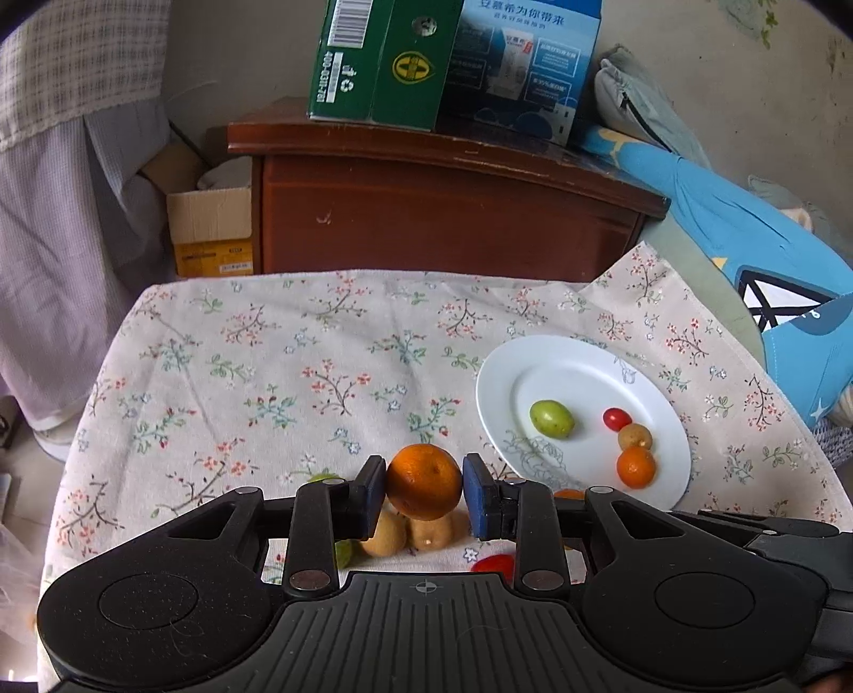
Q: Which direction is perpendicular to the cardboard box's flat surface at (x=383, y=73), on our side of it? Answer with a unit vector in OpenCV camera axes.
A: (0.11, 0.62, -0.78)
